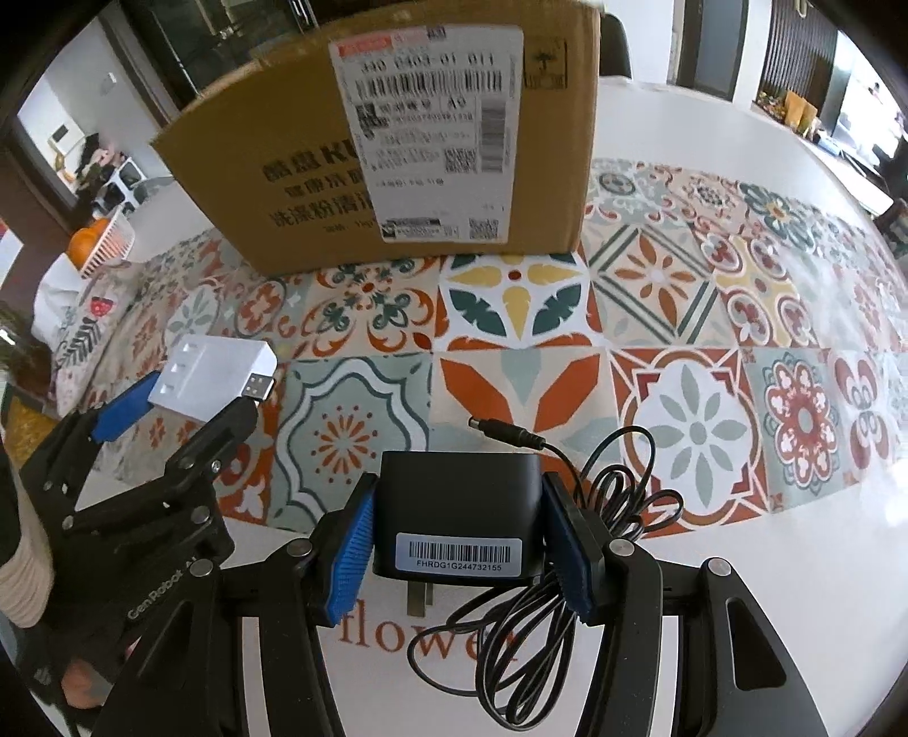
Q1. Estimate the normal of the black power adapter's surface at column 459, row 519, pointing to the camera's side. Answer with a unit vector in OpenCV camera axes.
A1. x=-0.09, y=-0.40, z=-0.91

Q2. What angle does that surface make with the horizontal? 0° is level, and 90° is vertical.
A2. 5°

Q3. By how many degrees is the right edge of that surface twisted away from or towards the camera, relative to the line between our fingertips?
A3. 5° towards the camera

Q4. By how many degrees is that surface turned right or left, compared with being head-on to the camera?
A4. 4° left

